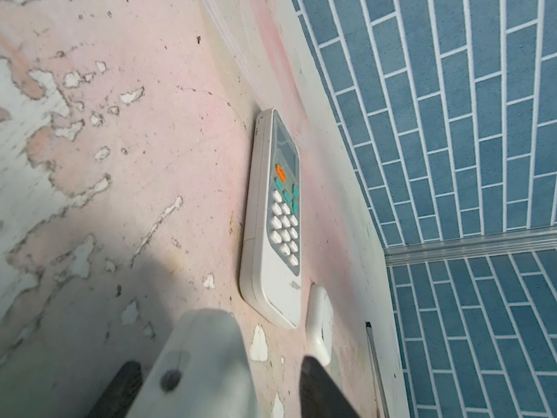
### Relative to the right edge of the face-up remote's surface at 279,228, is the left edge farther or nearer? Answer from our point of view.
Nearer

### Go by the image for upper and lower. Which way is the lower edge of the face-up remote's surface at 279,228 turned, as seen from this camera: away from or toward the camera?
Toward

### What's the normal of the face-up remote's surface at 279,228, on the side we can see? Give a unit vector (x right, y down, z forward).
[0.92, -0.19, -0.35]

